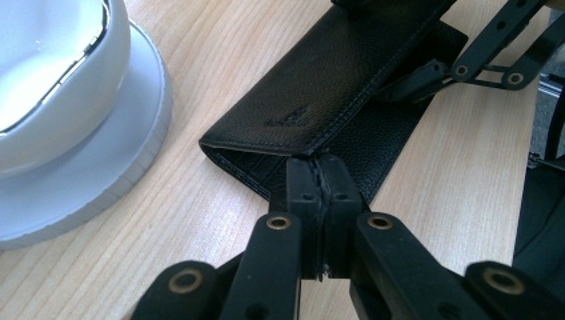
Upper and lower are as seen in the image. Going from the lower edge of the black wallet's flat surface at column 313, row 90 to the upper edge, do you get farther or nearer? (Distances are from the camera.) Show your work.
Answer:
Normal (right, down, forward): (-0.37, -0.63, -0.68)
Result: farther
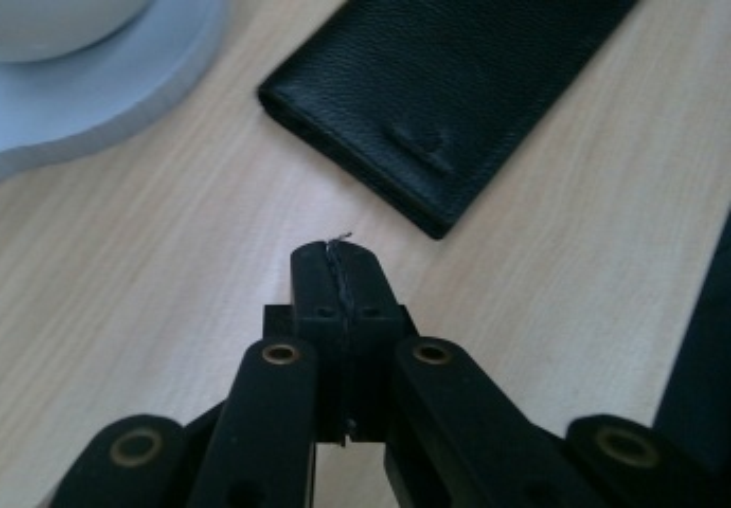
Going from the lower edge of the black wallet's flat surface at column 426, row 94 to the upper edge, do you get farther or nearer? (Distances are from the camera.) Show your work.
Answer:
Normal (right, down, forward): (0.19, -0.30, -0.94)
Result: farther
